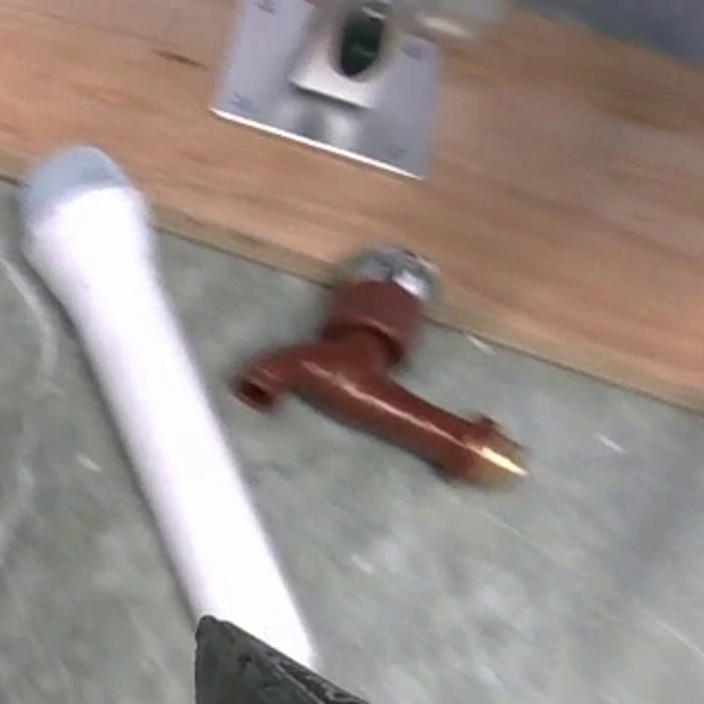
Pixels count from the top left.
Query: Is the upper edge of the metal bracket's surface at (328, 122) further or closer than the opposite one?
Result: further
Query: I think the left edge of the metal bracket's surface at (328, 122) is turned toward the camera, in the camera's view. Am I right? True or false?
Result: true
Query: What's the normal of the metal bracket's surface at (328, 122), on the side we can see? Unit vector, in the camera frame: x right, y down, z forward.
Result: (0.41, -0.56, -0.72)
